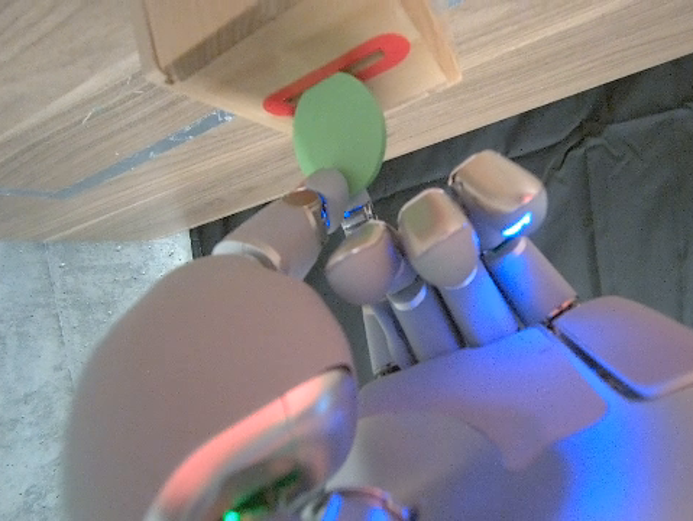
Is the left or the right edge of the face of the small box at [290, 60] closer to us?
left
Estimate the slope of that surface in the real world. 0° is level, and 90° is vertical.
1°
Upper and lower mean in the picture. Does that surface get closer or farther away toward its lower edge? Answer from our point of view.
farther away
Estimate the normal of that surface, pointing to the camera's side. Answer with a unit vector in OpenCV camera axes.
x=0.22, y=0.97, z=-0.04
